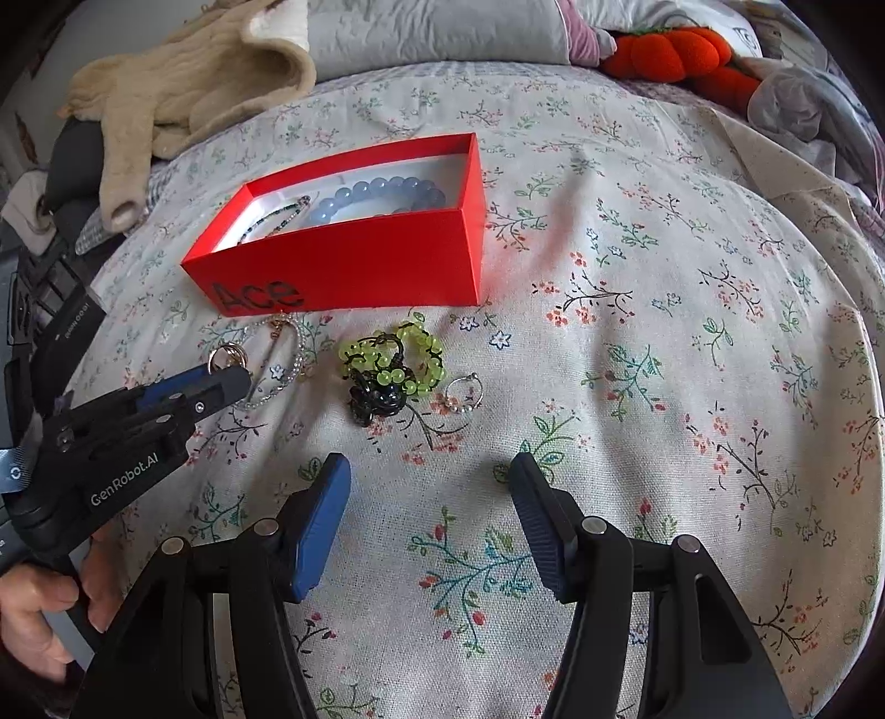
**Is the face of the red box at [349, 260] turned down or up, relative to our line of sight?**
down

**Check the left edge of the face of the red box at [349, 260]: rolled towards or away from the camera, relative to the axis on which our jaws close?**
away from the camera

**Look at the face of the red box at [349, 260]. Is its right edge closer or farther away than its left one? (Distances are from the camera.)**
closer

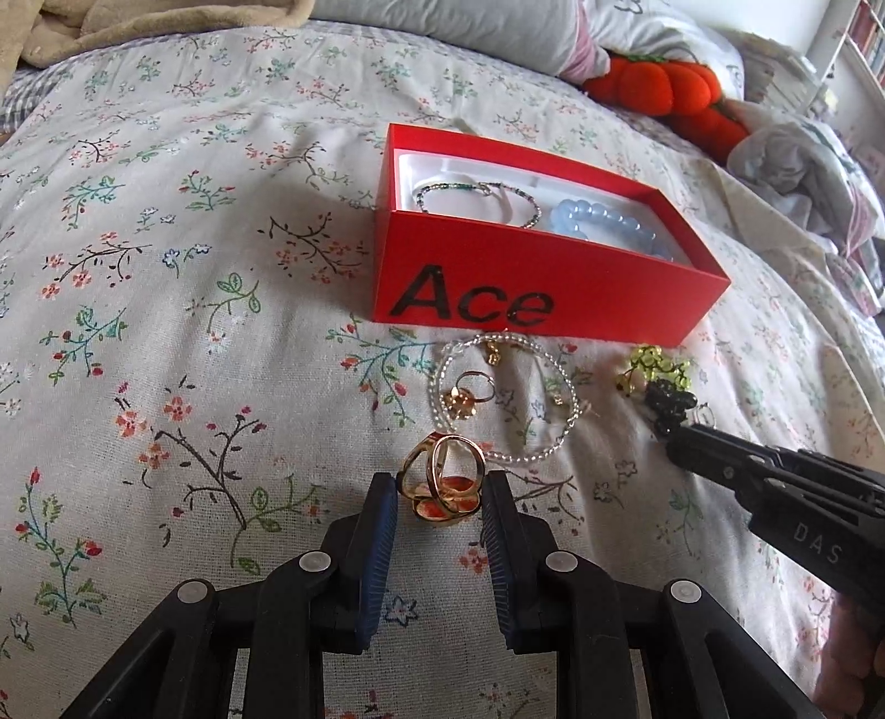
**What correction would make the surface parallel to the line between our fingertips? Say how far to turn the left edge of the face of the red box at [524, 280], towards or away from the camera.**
turn it away from the camera by 6°

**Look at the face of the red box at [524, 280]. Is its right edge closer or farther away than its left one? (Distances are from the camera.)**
farther away

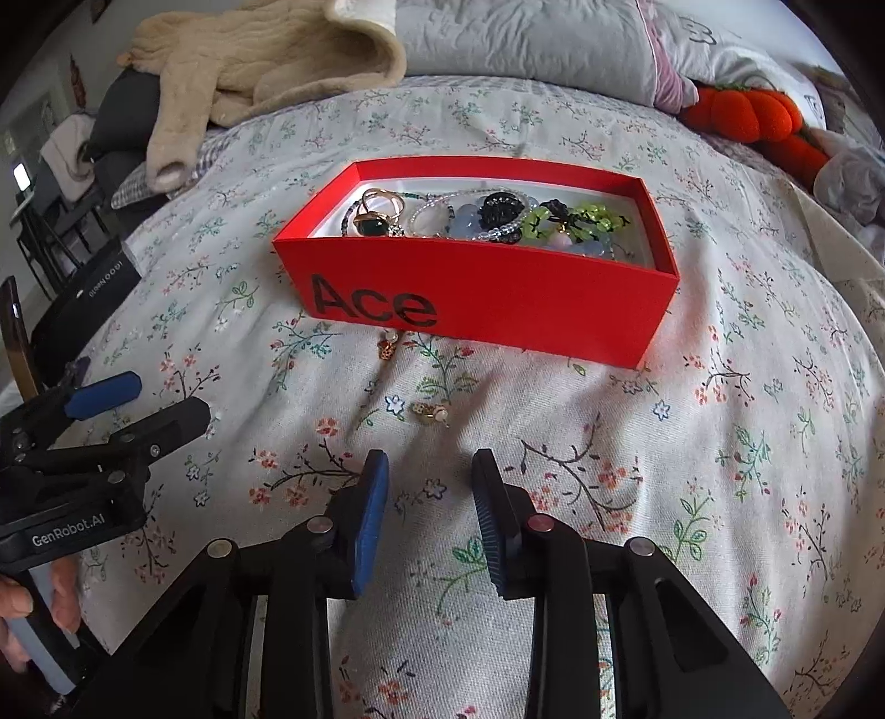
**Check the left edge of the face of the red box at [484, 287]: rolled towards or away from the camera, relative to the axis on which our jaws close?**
away from the camera

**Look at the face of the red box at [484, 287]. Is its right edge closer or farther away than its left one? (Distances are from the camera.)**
closer

